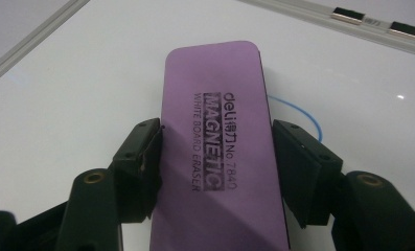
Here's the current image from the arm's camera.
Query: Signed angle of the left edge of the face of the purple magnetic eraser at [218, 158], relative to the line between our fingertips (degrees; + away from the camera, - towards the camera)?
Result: 10
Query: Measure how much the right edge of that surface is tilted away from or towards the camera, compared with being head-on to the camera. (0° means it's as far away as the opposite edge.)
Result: towards by 3°
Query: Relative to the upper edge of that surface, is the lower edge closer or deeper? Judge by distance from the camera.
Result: closer
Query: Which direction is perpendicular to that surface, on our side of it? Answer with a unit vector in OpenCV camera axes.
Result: (-0.11, -0.40, -0.91)
